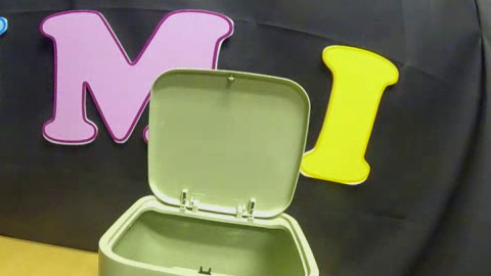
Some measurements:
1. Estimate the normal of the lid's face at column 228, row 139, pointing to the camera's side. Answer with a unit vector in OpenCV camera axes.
[0.00, 0.20, -0.98]
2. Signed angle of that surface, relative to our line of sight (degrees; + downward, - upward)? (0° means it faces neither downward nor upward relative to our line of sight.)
12
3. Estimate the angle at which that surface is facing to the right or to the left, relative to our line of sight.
left by 3°
